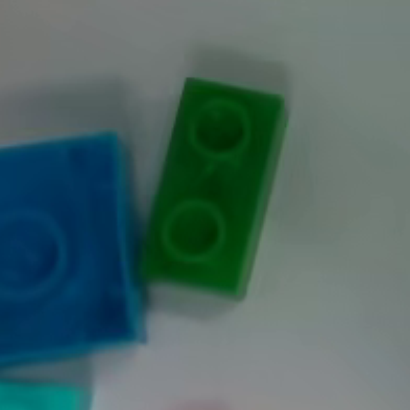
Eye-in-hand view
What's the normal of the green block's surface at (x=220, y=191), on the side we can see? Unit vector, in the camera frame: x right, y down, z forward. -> x=-0.17, y=-0.21, z=-0.96
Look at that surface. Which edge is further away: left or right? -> The left edge
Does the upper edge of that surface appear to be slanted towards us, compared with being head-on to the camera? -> Nope
